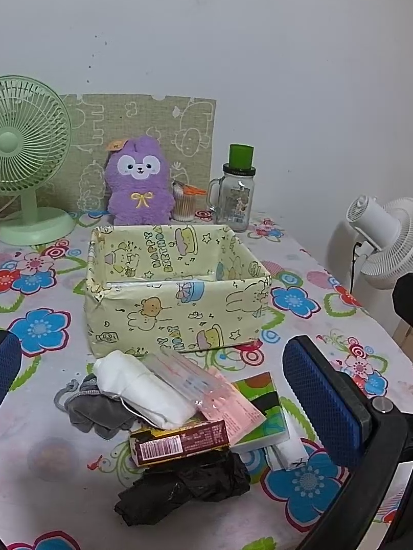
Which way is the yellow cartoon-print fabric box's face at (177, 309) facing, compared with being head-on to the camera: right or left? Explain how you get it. Normal (right, down, forward): [0.31, 0.54, -0.79]
Result: right
